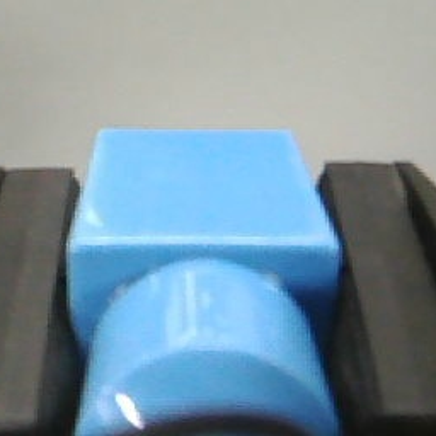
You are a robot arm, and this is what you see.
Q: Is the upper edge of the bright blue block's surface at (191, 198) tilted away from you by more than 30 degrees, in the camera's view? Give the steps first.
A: Normal (right, down, forward): [0.10, -0.78, -0.62]
Result: yes
